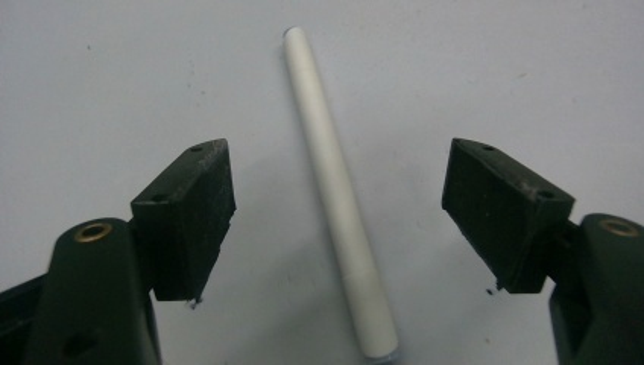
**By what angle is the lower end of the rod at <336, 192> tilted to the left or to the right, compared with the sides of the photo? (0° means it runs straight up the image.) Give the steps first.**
Ends: lower <384, 363>; upper <290, 28>
Result: 16° right

